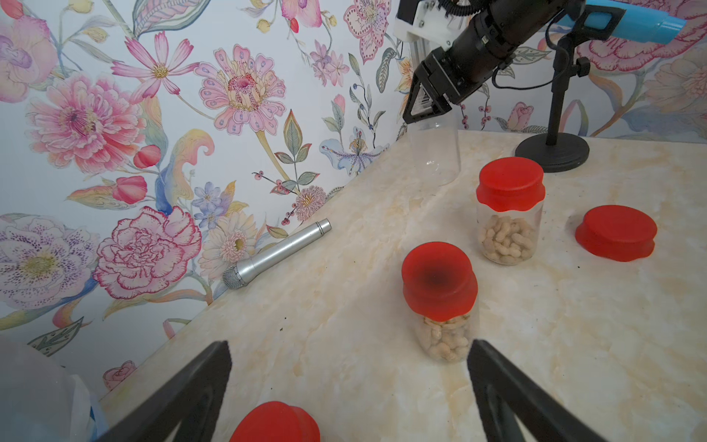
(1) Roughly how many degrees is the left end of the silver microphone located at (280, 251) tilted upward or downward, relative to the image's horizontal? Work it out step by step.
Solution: Ends: left (224, 283); right (329, 222)
Result: Downward by 30 degrees.
